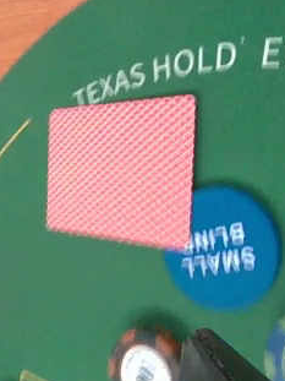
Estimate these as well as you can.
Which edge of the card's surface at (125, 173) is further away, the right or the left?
The left edge.
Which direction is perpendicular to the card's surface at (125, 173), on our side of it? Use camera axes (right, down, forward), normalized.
x=-0.59, y=0.01, z=-0.81
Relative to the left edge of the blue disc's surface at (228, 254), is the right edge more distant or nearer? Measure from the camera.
Nearer.
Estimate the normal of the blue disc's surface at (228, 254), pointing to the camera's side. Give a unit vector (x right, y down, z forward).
x=-0.61, y=0.01, z=-0.80
